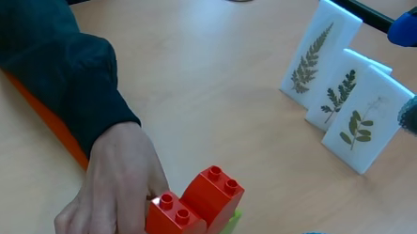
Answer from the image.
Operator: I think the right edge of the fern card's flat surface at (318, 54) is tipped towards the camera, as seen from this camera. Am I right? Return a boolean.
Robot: True
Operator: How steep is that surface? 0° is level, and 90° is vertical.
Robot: 82°
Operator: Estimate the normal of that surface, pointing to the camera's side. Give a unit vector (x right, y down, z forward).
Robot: (-0.73, 0.16, -0.66)
